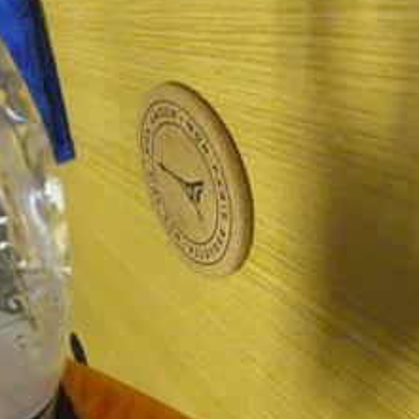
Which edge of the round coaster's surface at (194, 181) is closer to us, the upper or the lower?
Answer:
The upper edge.
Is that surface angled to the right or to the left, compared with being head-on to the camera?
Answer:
To the left.
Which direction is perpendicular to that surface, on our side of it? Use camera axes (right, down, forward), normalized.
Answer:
(-0.83, 0.33, -0.45)
